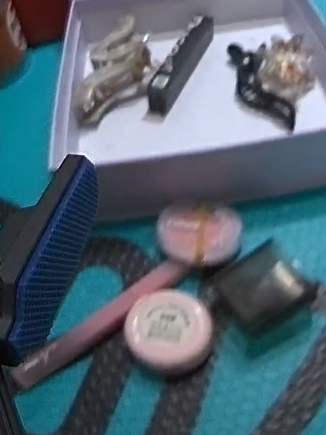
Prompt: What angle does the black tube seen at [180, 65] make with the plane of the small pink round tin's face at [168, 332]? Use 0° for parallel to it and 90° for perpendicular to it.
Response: 0 degrees

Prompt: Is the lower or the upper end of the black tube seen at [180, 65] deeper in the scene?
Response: upper

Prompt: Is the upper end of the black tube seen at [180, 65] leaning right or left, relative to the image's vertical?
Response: right

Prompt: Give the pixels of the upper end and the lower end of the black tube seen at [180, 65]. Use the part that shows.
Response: [212, 17] and [149, 112]

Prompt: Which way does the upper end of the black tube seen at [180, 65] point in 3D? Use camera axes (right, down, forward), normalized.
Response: [0.41, -0.79, 0.45]

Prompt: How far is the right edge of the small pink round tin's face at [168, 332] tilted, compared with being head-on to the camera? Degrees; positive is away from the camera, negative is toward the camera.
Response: -8

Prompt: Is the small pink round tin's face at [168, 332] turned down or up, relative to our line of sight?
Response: up

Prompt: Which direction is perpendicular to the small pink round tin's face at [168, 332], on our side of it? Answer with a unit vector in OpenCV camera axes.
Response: [-0.14, -0.54, -0.83]

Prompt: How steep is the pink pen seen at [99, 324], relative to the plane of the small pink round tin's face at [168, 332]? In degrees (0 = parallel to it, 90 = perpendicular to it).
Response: 3 degrees

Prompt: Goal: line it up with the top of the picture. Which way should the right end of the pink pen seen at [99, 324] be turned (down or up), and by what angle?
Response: turn it 38 degrees down

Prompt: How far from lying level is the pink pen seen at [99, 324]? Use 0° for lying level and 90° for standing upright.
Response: 3 degrees

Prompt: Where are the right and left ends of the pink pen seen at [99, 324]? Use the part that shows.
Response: [182, 256] and [15, 386]

